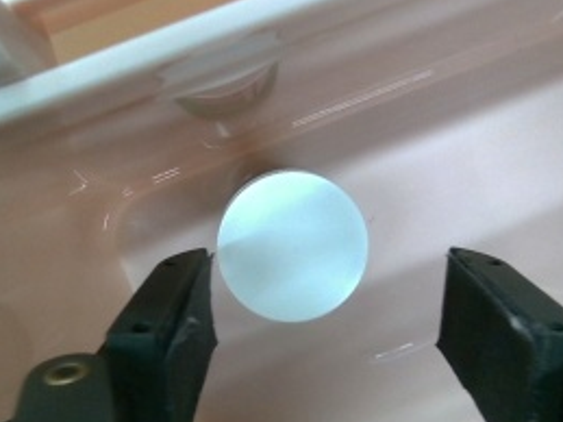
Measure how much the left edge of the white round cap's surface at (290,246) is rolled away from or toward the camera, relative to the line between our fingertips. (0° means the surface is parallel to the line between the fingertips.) Toward by 3 deg
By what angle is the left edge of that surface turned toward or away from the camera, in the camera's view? Toward by 4 deg
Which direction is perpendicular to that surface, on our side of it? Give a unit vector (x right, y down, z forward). (0.05, 0.03, -1.00)
